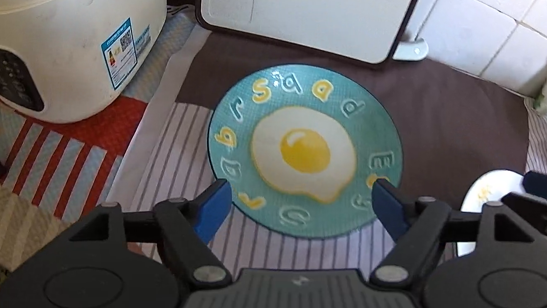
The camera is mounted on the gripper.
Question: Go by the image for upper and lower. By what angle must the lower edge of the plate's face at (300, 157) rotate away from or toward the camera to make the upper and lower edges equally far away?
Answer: Turn it 27° away from the camera.

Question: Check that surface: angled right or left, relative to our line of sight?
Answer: Right.

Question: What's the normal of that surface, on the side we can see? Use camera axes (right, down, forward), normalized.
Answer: (0.11, -0.45, -0.88)

